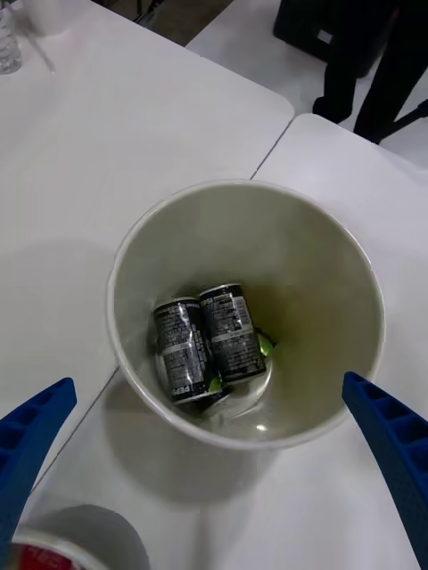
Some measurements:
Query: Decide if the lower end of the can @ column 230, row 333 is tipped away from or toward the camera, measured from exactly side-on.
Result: Toward the camera.
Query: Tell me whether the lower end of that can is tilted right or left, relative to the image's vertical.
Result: Right.
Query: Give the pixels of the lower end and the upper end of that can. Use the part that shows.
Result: column 244, row 381 and column 218, row 286
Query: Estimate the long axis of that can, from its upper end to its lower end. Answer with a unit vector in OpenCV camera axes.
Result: x=0.25, y=0.91, z=-0.32
